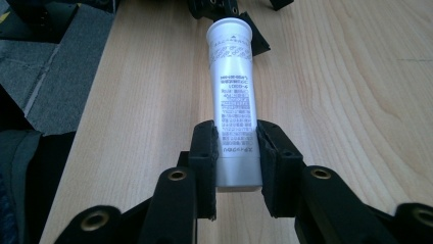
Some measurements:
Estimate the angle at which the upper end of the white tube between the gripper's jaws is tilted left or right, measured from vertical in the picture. Left by 3°
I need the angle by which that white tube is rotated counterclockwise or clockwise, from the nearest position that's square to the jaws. Counterclockwise by 3°
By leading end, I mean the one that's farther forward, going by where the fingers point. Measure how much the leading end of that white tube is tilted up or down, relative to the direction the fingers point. Up by 63°
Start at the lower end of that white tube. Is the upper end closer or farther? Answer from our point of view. Farther
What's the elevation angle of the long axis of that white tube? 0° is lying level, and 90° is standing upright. 20°
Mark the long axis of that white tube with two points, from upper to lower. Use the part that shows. (230, 18) and (240, 188)
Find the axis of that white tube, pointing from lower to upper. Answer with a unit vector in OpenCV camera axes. x=-0.04, y=-0.98, z=0.17
